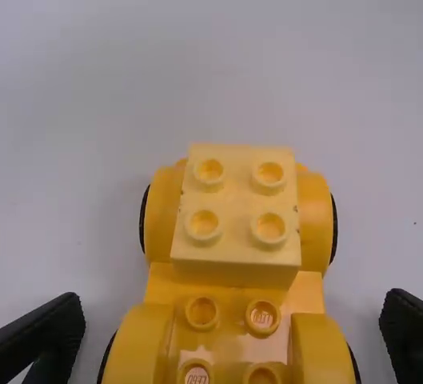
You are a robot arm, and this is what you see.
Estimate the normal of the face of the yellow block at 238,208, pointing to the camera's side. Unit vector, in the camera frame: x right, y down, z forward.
(-0.05, -0.52, -0.85)
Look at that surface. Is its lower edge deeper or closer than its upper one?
Closer.
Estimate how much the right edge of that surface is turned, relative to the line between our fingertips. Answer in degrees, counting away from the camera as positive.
1
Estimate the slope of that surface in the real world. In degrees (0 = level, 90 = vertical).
3 deg.
